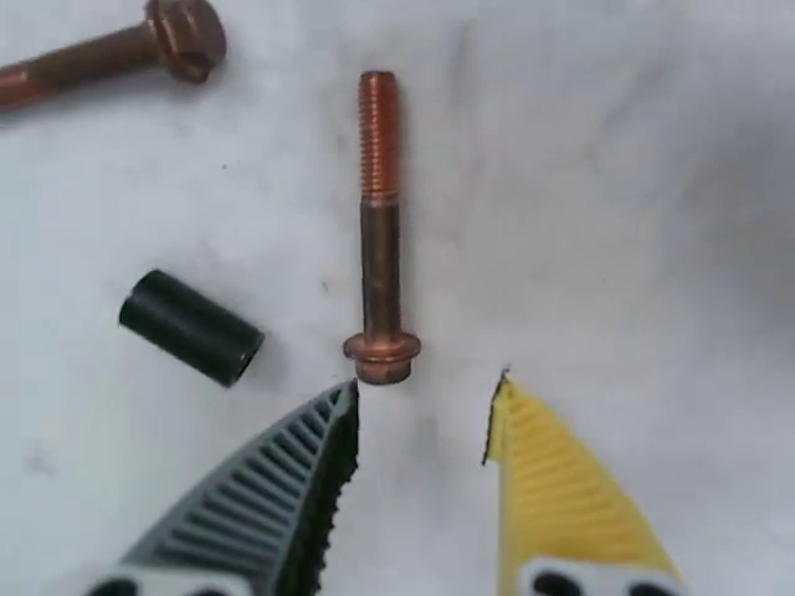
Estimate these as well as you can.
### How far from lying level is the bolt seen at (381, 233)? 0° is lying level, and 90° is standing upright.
1 degree

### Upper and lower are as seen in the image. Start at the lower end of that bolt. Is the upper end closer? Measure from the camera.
yes

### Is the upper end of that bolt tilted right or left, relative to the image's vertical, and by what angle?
1 degree left

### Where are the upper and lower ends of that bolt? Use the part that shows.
(379, 71) and (382, 384)

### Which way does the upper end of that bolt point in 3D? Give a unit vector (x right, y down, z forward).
[0.00, -0.95, -0.30]

